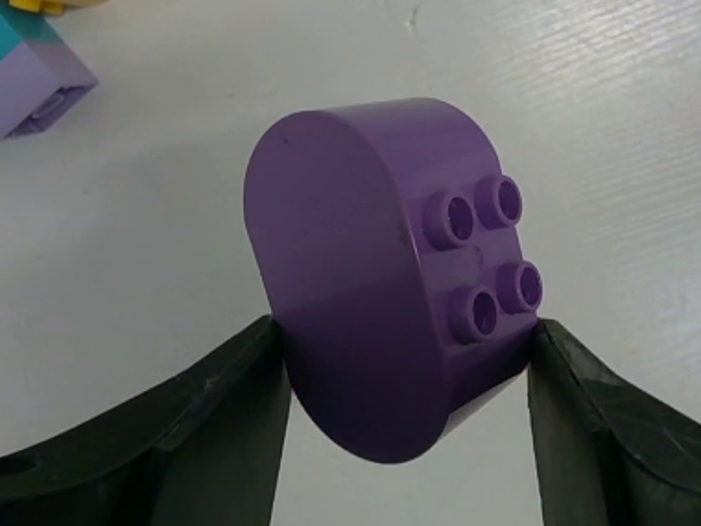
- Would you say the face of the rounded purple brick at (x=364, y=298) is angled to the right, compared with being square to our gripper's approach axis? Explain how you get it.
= Normal (right, down, forward): [-0.62, 0.28, -0.73]
Fingers: [0.07, -0.78, 0.62]
Result: No.
